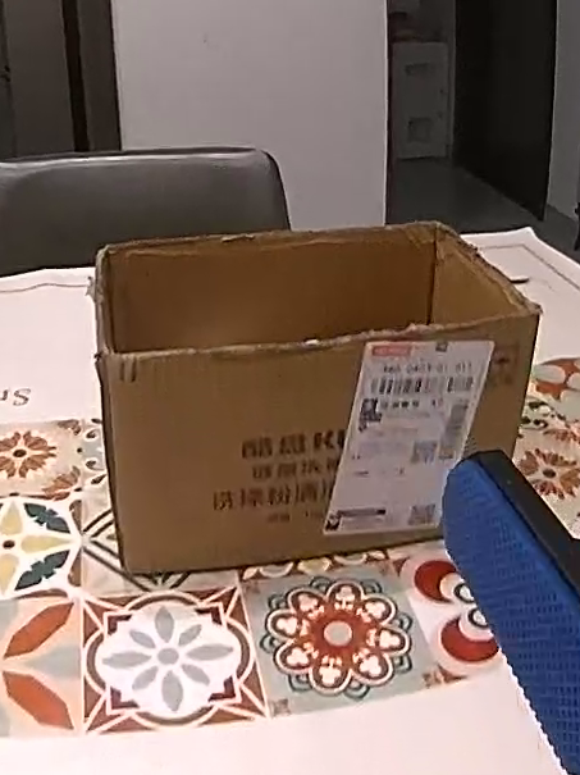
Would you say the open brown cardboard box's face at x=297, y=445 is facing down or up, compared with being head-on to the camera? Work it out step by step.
Normal (right, down, forward): x=0.21, y=0.53, z=-0.82
Result: down
